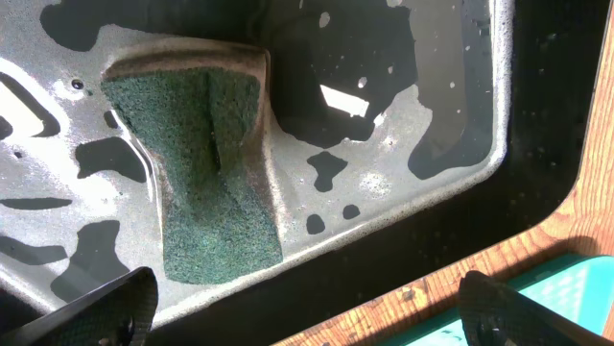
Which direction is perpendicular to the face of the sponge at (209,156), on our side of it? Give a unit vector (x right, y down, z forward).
[0.33, 0.48, -0.81]
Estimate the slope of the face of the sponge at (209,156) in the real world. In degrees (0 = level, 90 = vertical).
6°
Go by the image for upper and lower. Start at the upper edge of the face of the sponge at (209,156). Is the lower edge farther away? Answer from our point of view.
Yes
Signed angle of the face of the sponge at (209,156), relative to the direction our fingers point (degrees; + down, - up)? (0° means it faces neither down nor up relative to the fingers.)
4
